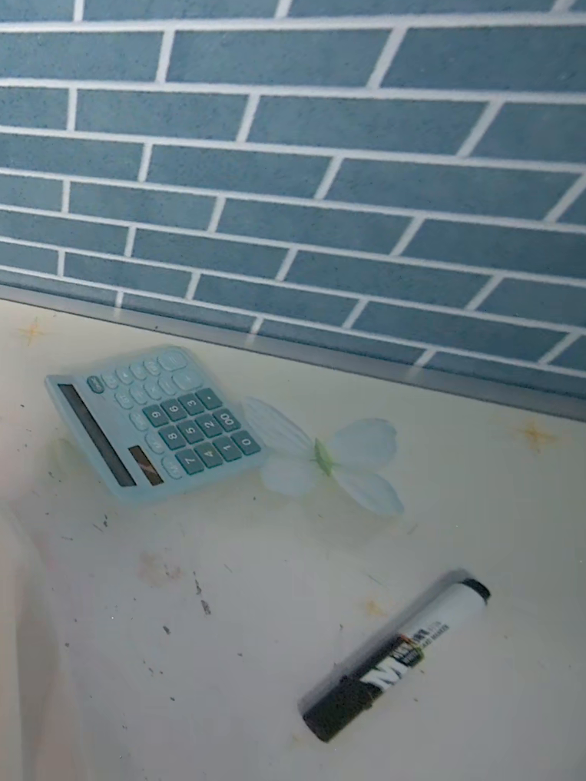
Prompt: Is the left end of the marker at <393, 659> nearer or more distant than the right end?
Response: nearer

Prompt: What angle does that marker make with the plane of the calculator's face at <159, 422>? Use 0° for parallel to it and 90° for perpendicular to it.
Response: 6°

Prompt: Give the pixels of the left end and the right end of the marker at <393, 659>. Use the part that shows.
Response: <312, 731> and <479, 582>

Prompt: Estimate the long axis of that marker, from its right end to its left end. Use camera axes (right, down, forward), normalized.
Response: x=-0.57, y=0.49, z=-0.66

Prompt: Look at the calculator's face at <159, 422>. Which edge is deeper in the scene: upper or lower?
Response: upper

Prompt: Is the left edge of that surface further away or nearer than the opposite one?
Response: nearer

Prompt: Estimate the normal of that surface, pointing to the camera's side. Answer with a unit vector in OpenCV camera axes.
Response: x=0.44, y=-0.60, z=-0.67

